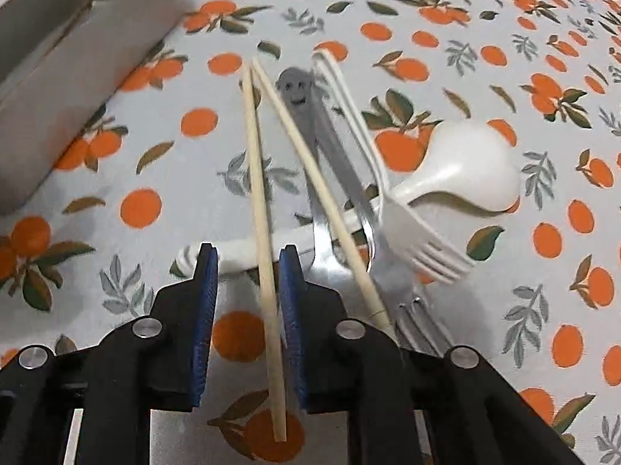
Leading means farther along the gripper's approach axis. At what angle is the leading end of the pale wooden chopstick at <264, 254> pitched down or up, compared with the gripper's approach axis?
Up by 40°.

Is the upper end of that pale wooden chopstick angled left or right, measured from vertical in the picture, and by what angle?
Left by 6°.

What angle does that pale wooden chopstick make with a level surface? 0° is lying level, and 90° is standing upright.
1°.

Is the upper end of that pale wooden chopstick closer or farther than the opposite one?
Farther.

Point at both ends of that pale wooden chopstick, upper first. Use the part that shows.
<244, 64> and <282, 441>

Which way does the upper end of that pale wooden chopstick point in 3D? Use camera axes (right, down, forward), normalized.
x=-0.15, y=-0.90, z=0.40

